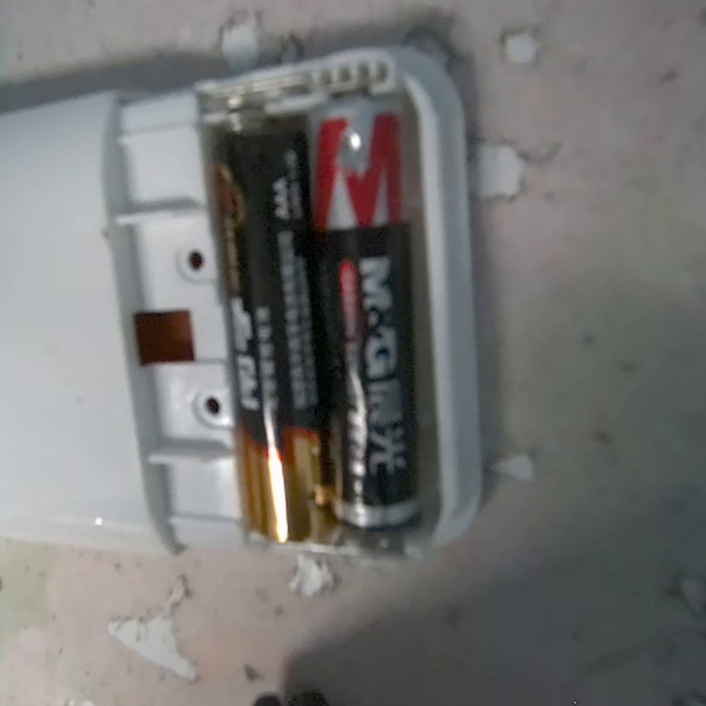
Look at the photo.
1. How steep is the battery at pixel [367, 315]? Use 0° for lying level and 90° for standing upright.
2 deg.
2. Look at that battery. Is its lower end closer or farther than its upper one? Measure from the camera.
Farther.
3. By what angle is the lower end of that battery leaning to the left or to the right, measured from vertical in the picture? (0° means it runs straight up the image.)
Right by 4 deg.
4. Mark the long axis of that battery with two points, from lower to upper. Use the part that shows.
[383, 529] and [352, 98]
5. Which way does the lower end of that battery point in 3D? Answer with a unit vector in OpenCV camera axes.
(0.08, 0.98, 0.21)
